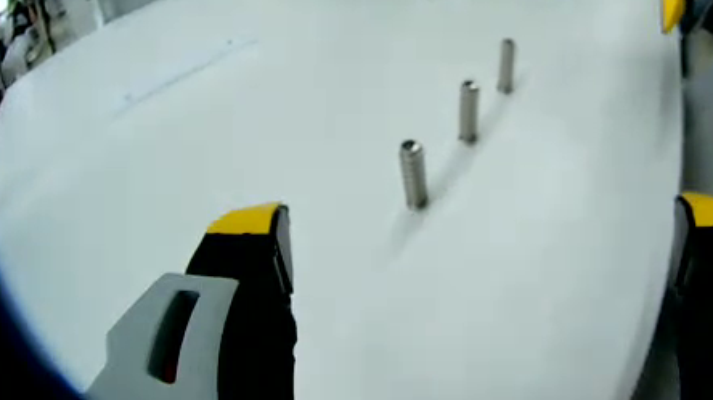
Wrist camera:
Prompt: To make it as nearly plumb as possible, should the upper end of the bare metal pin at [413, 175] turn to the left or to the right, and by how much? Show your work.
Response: Ends: upper [410, 140]; lower [417, 209]
Axis, lower to upper (right, down, forward): [-0.17, -0.61, -0.77]
Up: [-0.20, -0.61, -0.77]
Result: Turn it 1° to the left.

